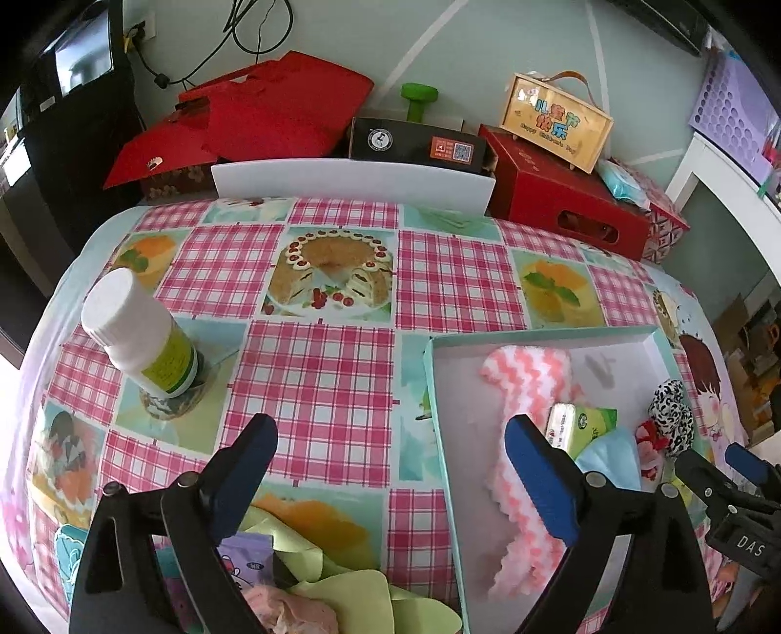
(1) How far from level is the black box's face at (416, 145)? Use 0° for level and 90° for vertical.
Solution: 70 degrees.
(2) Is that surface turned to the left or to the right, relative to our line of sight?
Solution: Right.
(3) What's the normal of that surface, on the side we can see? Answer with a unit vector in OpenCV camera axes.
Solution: [0.12, 0.57, -0.81]
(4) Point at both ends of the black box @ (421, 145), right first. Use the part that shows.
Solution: (492, 160) and (349, 137)
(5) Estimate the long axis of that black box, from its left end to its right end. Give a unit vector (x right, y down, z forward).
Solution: [0.99, 0.03, 0.17]
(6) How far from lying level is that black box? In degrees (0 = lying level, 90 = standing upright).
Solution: 4 degrees.
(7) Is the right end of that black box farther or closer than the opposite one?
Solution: Farther.
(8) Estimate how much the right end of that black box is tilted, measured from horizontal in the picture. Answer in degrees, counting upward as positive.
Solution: -9
